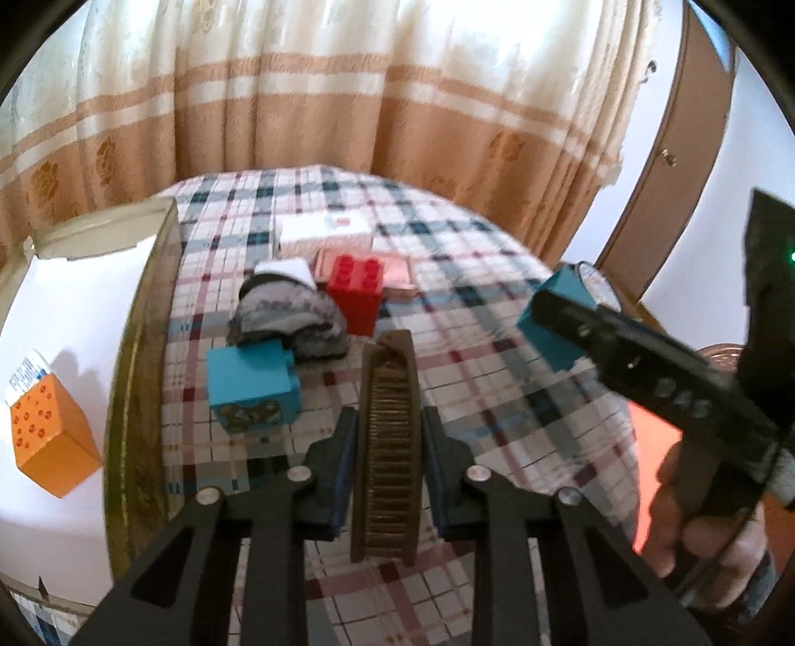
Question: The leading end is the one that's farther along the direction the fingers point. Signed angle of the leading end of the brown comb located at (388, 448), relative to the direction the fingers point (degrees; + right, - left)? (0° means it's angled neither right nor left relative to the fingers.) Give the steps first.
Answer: Ends: upper (389, 329); lower (387, 565)
Axis, lower to upper (right, down, forward): [-0.01, -0.74, 0.67]
Fingers: [-0.04, -0.21, 0.98]
Result: 1

